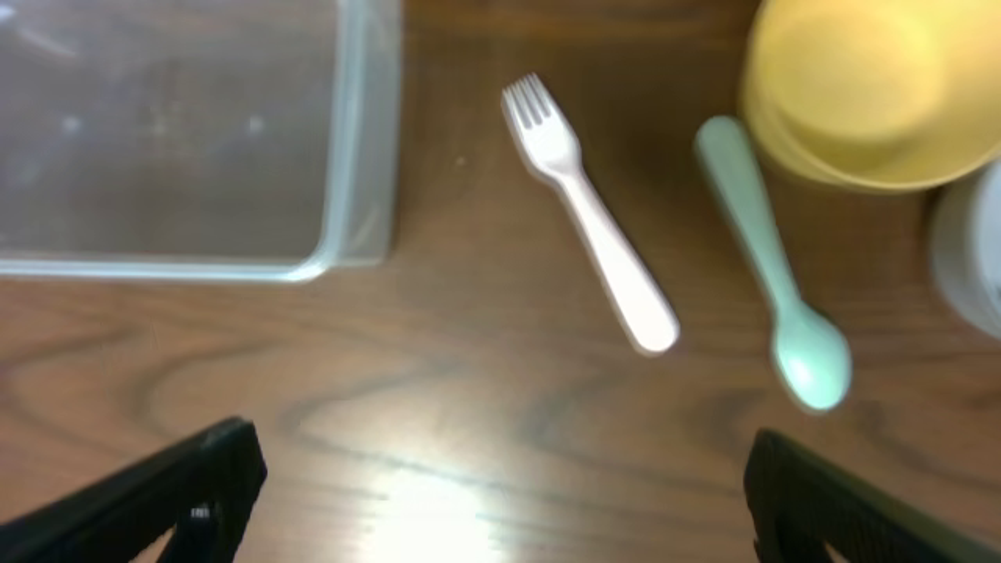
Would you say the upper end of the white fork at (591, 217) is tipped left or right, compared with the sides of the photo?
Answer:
Left
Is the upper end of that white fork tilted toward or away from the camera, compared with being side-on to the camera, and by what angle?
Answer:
6 degrees away
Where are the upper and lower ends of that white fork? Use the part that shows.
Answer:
(513, 84) and (667, 349)
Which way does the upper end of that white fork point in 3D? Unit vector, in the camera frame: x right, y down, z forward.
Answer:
[-0.48, -0.87, 0.08]
